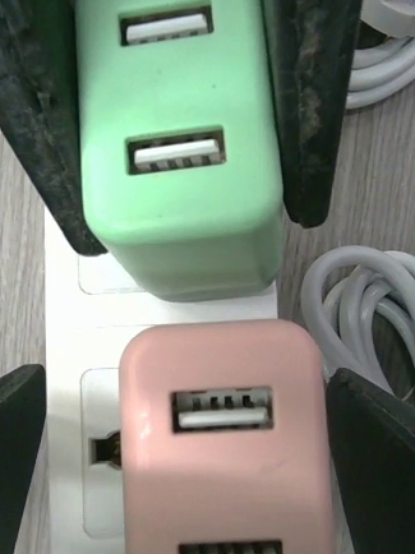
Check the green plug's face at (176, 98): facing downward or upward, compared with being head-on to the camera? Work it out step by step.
Normal (right, down, forward): [-0.09, -0.20, -0.98]
Result: up

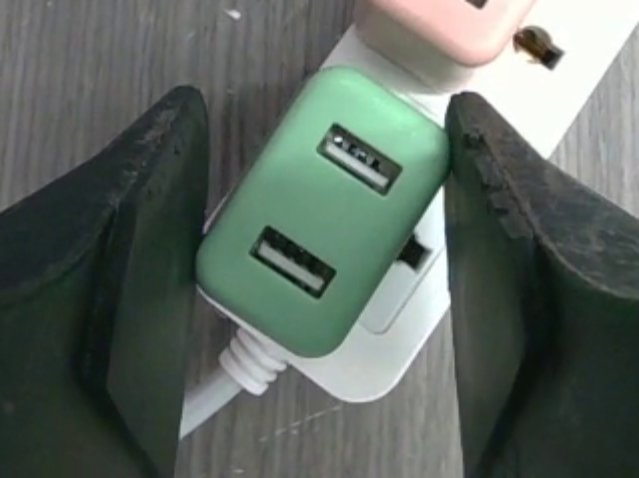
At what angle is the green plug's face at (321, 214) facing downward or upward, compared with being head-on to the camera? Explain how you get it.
Normal (right, down, forward): [-0.02, 0.11, -0.99]
Result: 5° down

